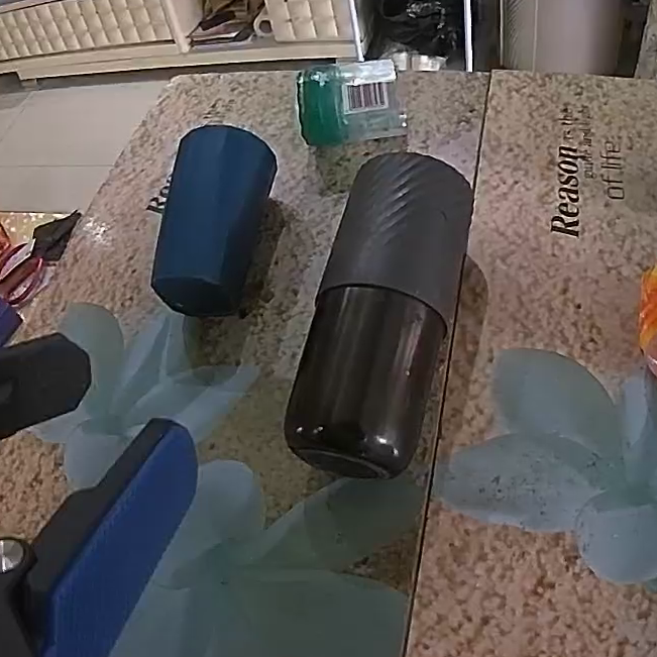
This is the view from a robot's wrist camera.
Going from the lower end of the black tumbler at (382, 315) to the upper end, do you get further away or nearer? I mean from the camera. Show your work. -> Ends: upper (423, 155); lower (344, 475)
Axis, lower to upper (right, down, forward): x=0.26, y=-0.91, z=0.32
Result: further away
